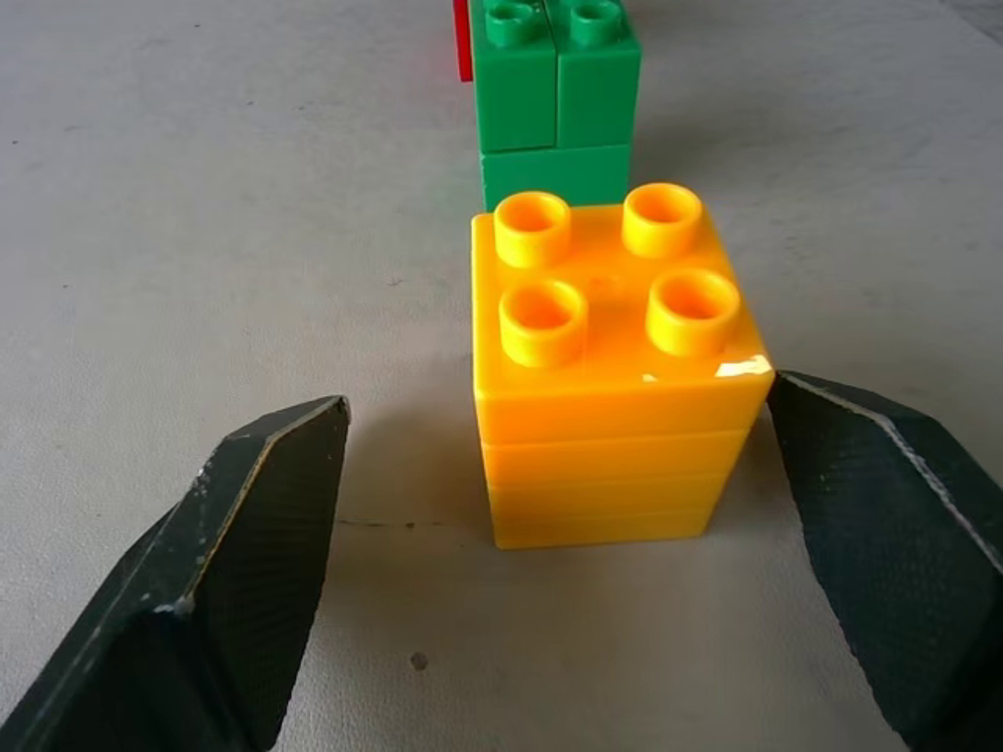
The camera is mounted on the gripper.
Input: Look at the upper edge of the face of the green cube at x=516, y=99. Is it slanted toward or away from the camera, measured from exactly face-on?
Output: Toward
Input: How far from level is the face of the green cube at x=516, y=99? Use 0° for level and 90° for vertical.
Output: 90°
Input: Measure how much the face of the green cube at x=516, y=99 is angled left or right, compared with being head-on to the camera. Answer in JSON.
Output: {"direction": "right", "degrees": 5}
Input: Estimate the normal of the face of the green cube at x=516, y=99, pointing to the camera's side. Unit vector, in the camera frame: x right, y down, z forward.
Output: x=0.06, y=0.78, z=-0.62
